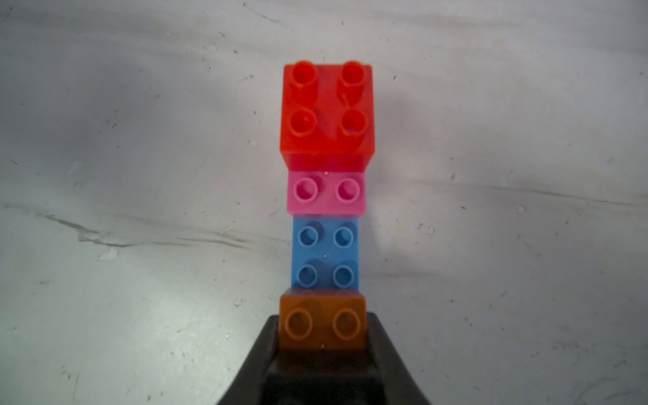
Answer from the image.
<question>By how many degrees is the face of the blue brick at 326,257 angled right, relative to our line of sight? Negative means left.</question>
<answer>-1</answer>
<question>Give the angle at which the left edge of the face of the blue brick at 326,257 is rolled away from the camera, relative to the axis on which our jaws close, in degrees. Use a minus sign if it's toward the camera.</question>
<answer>2</answer>
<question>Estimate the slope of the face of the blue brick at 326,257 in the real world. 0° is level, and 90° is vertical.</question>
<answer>5°</answer>
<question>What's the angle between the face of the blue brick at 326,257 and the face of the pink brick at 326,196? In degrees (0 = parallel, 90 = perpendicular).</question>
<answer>3°</answer>
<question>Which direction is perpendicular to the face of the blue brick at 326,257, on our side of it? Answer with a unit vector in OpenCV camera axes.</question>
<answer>x=-0.03, y=-0.09, z=-1.00</answer>
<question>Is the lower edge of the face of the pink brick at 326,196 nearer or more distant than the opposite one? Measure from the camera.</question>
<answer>nearer</answer>
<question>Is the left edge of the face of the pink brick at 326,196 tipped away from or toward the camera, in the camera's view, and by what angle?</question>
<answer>away by 2°</answer>
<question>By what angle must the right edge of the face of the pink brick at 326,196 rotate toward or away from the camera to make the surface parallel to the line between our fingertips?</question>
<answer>turn it away from the camera by 3°</answer>
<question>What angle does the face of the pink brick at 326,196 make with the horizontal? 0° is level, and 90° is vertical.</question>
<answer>4°</answer>
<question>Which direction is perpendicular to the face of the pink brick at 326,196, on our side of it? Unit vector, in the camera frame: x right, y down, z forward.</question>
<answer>x=-0.04, y=-0.14, z=-0.99</answer>
